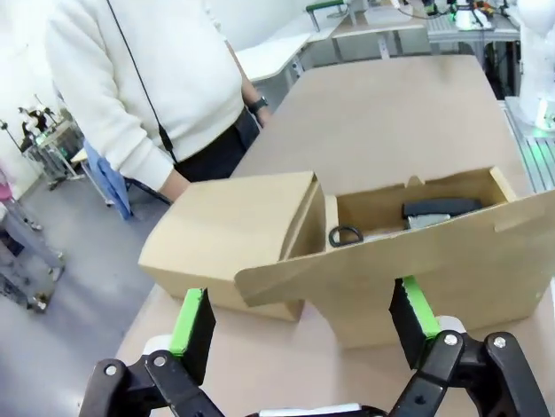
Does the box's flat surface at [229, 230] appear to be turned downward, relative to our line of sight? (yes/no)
No

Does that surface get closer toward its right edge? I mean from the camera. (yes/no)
Yes

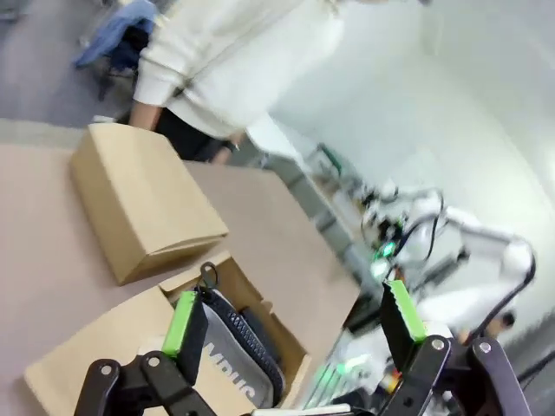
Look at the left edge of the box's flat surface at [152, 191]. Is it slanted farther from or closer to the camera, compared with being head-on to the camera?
Closer to the camera

